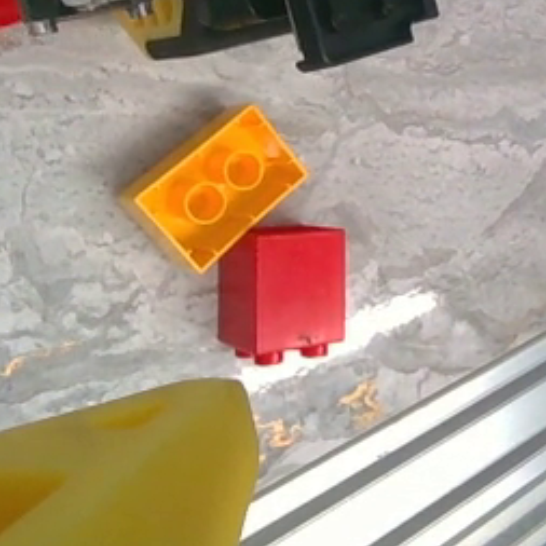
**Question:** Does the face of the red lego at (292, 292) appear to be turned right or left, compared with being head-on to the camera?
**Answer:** right

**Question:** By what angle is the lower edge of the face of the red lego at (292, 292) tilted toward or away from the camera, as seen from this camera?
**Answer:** away by 8°

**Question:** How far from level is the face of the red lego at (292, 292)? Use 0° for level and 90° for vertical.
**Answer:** 1°

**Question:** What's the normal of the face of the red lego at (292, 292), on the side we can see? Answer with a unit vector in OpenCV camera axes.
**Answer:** [0.39, 0.11, -0.91]

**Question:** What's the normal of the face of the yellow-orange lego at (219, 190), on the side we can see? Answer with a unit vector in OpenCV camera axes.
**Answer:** [0.36, 0.09, -0.93]

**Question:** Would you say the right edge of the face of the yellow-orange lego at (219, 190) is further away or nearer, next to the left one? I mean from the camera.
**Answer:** further away

